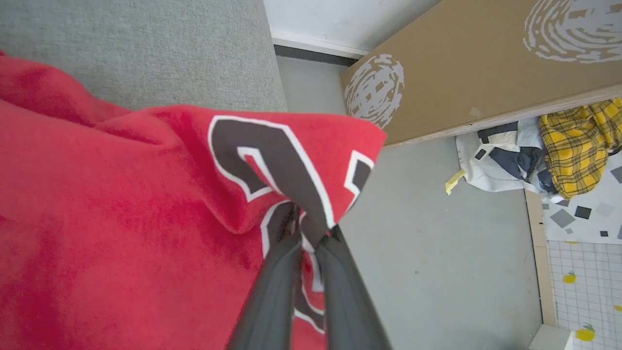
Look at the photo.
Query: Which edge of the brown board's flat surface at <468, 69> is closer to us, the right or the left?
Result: The right edge
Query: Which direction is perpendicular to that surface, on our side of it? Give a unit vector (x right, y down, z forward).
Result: (-0.82, 0.14, -0.56)
